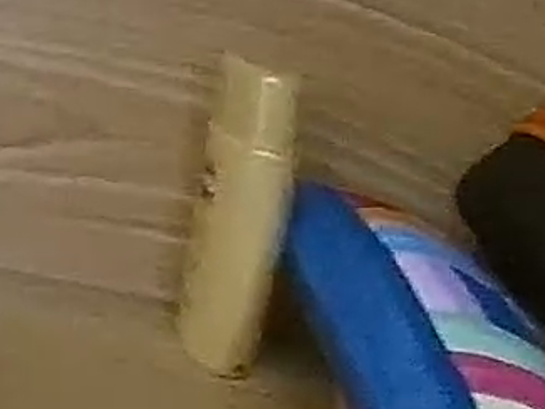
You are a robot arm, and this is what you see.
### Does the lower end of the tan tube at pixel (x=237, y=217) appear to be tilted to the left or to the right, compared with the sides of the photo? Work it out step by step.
Ends: lower (x=204, y=372); upper (x=261, y=62)
Result: left

